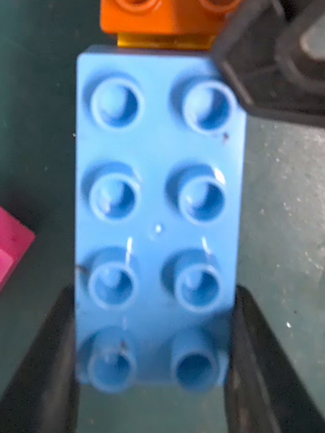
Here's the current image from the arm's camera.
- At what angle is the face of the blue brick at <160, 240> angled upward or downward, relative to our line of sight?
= 24 degrees downward
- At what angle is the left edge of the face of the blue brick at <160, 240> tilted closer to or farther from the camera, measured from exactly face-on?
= 1 degree closer to the camera
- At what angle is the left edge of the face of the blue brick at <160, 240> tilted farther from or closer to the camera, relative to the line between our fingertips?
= 0 degrees
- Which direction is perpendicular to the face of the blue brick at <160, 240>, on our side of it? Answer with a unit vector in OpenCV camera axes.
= x=0.02, y=0.36, z=-0.93
